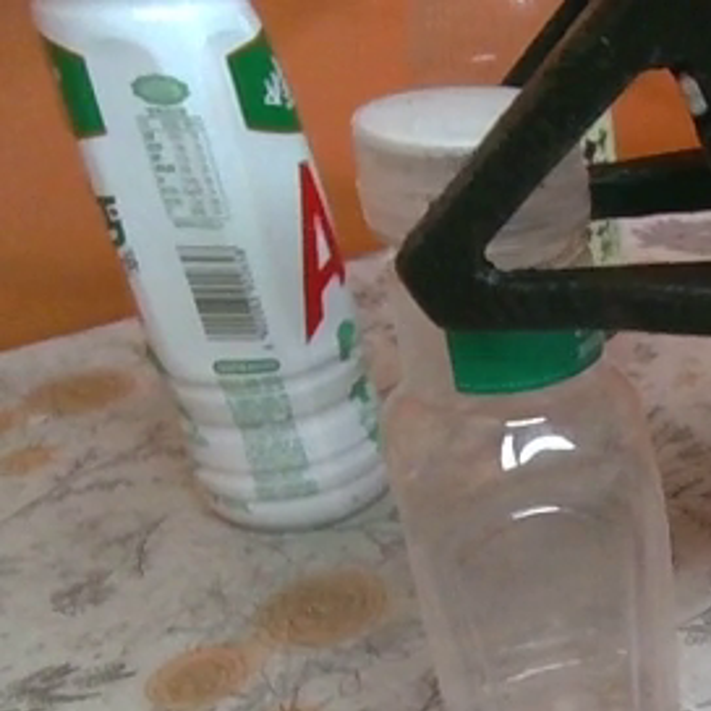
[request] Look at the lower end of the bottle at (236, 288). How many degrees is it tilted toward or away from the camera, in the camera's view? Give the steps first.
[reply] Ends: lower (306, 528); upper (149, 0)
Axis, upper to lower (right, down, forward): x=0.16, y=0.91, z=0.38
Result: 19 degrees away
